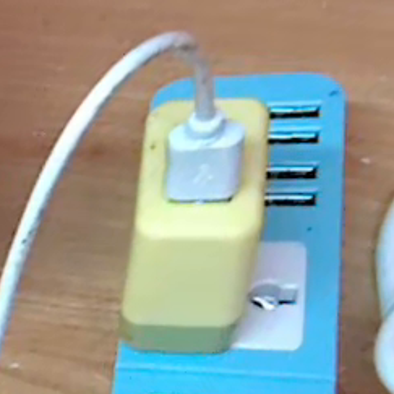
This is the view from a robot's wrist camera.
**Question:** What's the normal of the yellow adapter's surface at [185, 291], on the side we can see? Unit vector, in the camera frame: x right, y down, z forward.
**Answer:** [-0.06, 0.71, -0.70]

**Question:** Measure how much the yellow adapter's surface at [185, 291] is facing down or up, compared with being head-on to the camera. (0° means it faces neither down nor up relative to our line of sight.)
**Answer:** Down by 49 degrees

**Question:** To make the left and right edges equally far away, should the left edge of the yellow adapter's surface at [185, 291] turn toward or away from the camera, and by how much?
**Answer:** Turn it toward the camera by 7 degrees

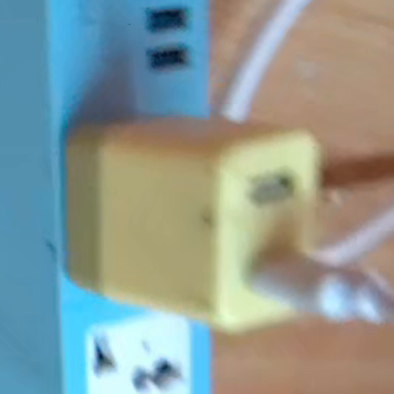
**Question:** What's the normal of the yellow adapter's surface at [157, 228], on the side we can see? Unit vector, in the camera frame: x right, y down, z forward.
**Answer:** [-0.64, 0.16, -0.75]

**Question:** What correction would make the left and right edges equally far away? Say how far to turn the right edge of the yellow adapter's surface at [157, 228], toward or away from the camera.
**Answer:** Turn it away from the camera by 43 degrees

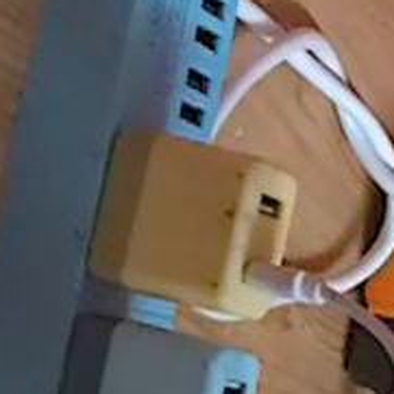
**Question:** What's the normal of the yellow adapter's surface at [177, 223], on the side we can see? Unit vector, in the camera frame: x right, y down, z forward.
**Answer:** [-0.44, -0.19, -0.88]

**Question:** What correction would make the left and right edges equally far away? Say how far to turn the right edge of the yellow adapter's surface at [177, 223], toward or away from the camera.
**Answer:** Turn it away from the camera by 28 degrees

